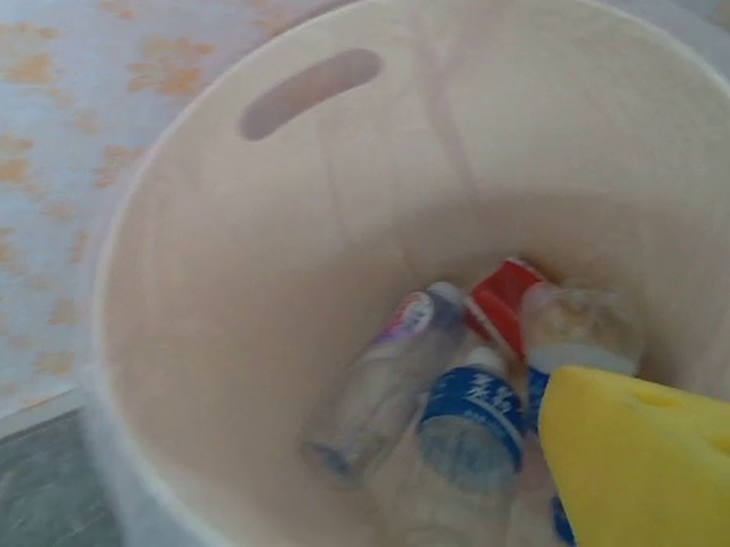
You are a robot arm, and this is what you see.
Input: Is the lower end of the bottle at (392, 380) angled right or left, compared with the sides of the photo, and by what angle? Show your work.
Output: Ends: lower (325, 476); upper (457, 287)
Result: 35 degrees left
